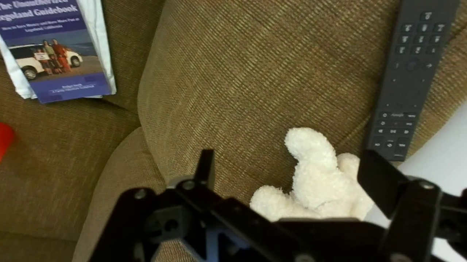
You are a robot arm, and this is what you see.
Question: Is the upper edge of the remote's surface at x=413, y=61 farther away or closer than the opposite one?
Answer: closer

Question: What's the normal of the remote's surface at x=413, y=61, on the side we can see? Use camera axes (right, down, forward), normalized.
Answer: [-0.14, 0.37, -0.92]

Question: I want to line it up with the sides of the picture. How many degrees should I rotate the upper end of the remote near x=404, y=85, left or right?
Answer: turn it left by 17°

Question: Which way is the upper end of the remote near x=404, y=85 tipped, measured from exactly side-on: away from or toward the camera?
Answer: toward

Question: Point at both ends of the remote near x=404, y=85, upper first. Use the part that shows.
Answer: x=430, y=0 and x=382, y=159

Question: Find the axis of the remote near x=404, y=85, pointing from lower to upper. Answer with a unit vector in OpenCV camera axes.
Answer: [0.04, -0.92, -0.40]

